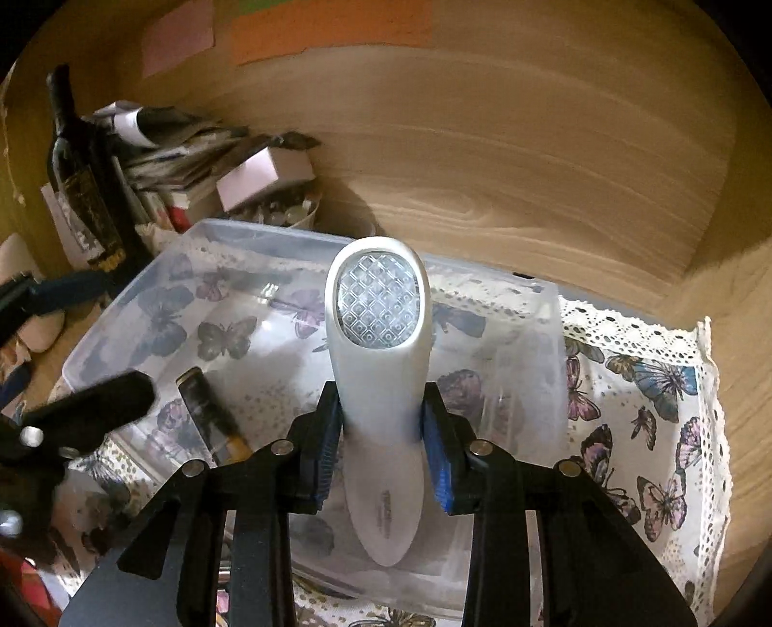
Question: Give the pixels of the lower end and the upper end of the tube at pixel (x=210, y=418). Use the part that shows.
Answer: (x=239, y=463) and (x=185, y=371)

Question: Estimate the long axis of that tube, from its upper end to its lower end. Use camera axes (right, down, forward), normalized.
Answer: (0.70, 0.61, -0.37)

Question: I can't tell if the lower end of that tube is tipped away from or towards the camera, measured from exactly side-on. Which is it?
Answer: towards

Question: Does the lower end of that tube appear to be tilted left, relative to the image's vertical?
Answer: no

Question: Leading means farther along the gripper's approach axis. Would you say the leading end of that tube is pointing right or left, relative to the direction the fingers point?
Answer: left

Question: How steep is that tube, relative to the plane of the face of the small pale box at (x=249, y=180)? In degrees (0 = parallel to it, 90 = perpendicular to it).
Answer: 28°

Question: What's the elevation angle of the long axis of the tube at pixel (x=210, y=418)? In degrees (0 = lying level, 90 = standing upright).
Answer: 8°

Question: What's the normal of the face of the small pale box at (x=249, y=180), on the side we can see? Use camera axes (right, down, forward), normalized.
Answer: (-0.21, 0.50, -0.84)

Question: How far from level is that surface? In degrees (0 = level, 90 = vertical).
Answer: 75°

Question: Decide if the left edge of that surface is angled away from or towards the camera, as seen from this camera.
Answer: away

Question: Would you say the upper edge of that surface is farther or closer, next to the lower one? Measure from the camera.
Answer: closer

